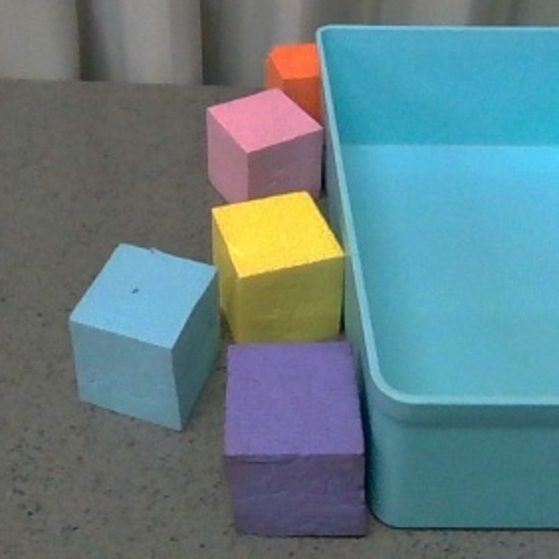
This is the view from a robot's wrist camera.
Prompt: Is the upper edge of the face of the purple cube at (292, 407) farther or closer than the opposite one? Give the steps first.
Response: Normal (right, down, forward): [-0.03, -0.73, -0.69]
Result: Farther

